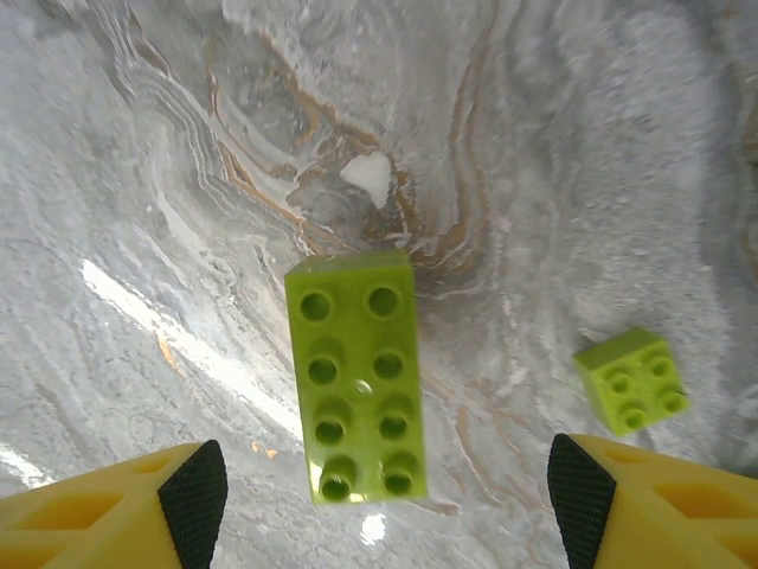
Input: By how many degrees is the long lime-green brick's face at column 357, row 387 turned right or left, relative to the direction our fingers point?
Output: Right by 1°.
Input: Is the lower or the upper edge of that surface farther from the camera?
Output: Lower.
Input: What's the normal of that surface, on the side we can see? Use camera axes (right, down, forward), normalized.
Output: (0.01, 0.18, -0.98)
